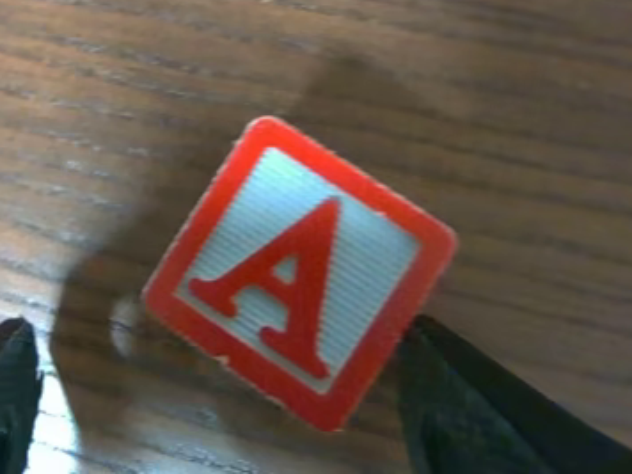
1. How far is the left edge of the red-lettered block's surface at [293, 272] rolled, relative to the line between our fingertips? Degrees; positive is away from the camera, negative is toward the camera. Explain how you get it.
Normal (right, down, forward): [0.05, 0.10, -0.99]
Line between the fingertips: [0.99, -0.01, 0.17]
Result: 7
